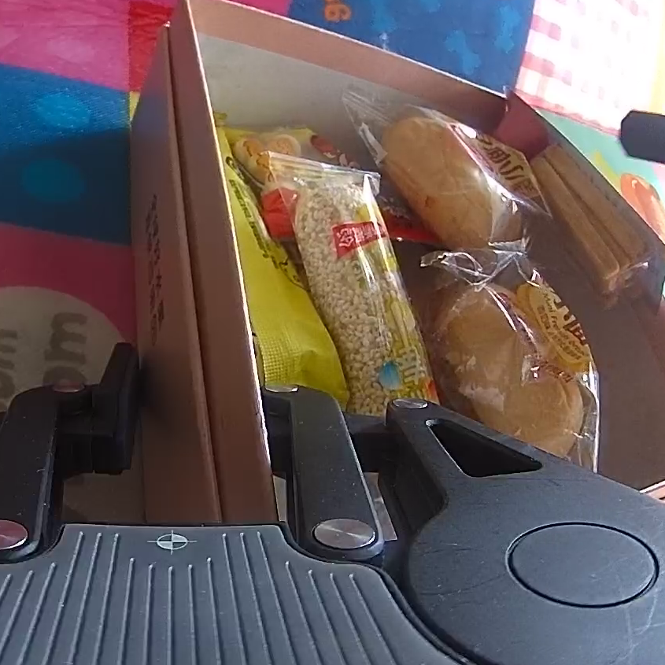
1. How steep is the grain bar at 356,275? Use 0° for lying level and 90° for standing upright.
17 degrees
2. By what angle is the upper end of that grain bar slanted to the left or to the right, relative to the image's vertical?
18 degrees to the left
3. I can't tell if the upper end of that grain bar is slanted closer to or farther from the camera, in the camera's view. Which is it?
Farther from the camera
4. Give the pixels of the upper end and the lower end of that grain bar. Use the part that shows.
307,138 and 399,414
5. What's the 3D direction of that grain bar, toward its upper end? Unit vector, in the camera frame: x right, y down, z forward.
(-0.29, -0.94, 0.17)
